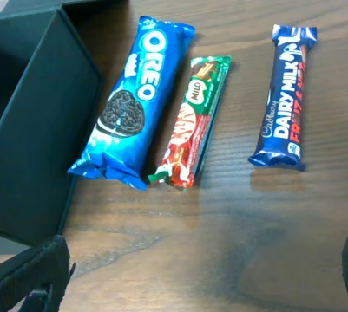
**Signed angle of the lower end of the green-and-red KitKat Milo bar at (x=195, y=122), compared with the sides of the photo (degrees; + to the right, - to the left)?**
-17

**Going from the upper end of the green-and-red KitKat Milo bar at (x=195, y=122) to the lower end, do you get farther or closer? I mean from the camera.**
Closer.

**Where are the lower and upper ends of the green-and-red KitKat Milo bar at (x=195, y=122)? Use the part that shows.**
(x=174, y=189) and (x=216, y=52)

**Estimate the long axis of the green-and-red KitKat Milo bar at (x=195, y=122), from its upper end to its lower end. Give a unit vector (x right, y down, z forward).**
[-0.28, 0.85, -0.45]

